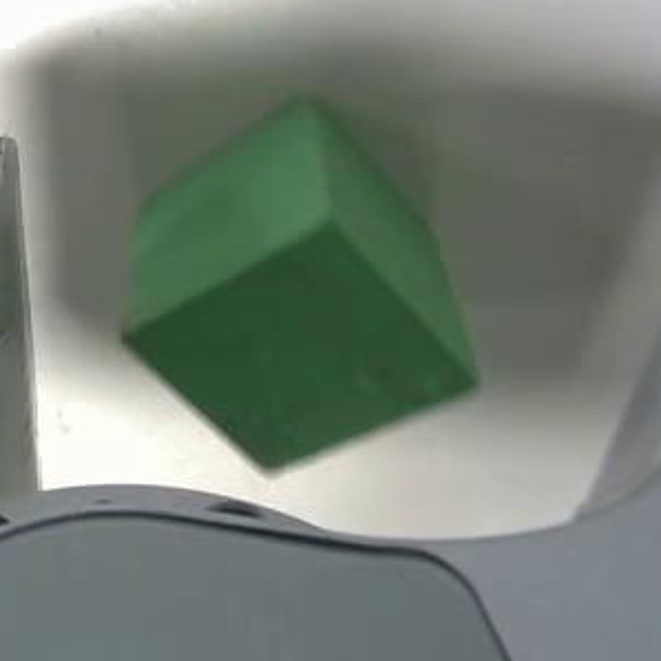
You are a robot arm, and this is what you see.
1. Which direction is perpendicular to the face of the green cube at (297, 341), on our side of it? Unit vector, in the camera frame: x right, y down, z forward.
[0.10, 0.63, -0.77]
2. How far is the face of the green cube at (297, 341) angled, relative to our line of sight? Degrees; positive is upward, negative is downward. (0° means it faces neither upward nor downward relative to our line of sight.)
-40
